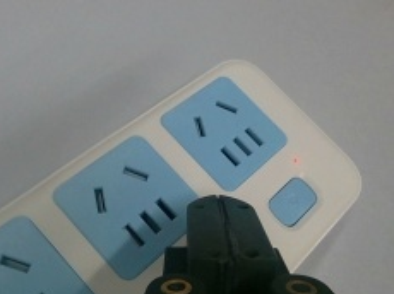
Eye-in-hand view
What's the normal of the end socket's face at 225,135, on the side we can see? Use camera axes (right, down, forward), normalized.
[0.28, -0.48, -0.83]
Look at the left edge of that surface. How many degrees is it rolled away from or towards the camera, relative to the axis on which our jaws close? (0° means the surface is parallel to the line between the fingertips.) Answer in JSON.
{"direction": "towards", "degrees": 14}
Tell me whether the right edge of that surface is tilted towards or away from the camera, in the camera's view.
Away
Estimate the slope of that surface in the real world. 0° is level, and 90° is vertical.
2°
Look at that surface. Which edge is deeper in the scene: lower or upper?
Upper
